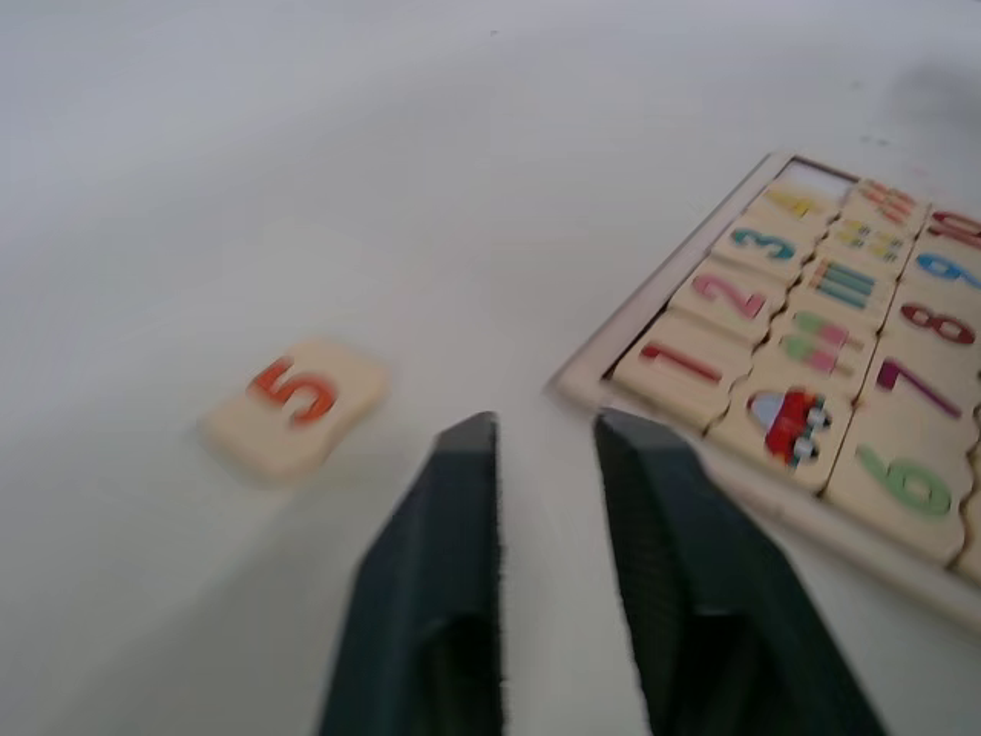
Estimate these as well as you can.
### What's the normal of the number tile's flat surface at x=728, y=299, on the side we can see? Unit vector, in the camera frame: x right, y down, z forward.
x=0.08, y=-0.72, z=-0.69

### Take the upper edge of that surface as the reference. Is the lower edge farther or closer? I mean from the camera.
closer

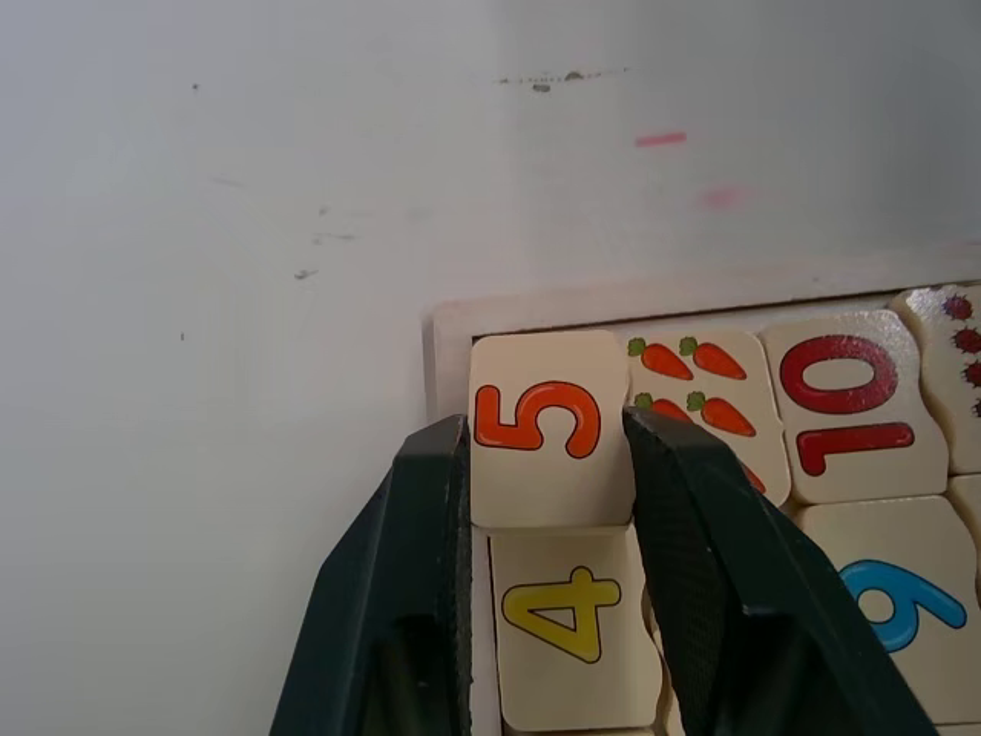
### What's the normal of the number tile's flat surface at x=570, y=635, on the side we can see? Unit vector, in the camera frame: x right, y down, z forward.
x=-0.12, y=-0.26, z=-0.96

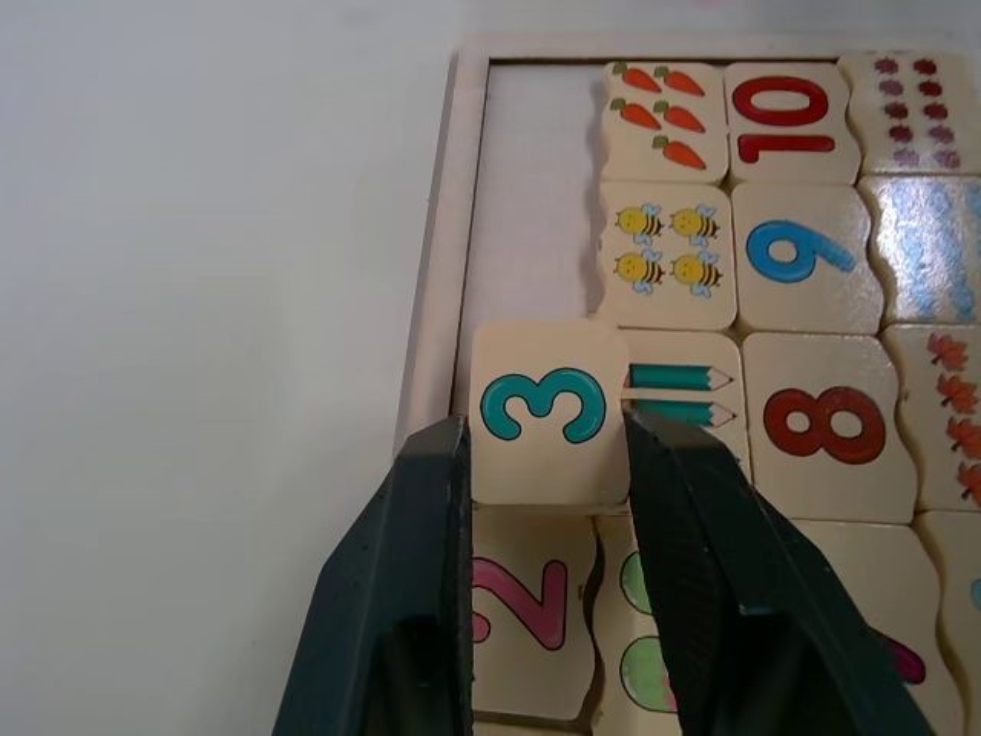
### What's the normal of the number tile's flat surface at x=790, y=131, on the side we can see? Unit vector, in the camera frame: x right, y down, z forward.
x=-0.06, y=-0.38, z=-0.92

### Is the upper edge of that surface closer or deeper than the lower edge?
deeper

